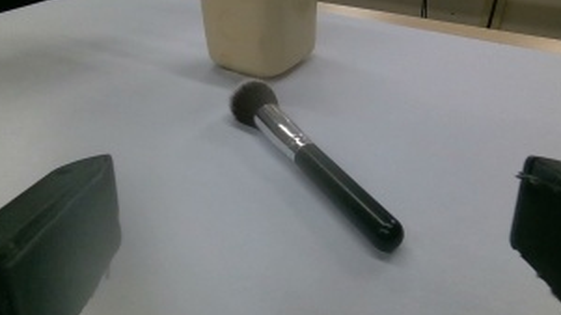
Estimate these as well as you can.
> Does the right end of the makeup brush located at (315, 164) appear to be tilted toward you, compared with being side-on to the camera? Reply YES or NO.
YES
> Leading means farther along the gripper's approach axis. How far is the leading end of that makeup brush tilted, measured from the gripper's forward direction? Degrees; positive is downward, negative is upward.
-16
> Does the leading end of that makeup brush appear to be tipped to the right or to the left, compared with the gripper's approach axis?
To the left.
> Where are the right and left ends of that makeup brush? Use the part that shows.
(398, 244) and (236, 89)
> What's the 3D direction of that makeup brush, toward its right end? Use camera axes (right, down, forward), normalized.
(0.50, 0.52, -0.69)
